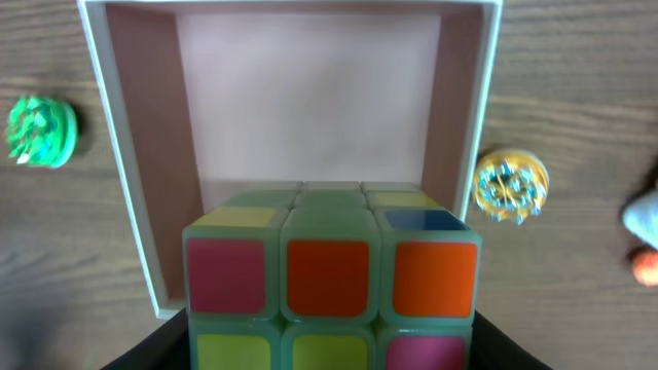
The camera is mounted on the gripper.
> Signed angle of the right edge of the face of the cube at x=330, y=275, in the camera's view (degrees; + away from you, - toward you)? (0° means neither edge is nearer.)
-1
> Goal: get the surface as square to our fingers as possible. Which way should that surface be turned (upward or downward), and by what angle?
turn it downward by 16 degrees
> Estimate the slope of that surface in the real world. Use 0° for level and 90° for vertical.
14 degrees
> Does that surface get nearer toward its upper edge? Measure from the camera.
yes
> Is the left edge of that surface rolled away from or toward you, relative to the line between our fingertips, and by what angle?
away from me by 2 degrees
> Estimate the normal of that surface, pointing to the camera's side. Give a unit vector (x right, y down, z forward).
[-0.02, 0.15, -0.99]
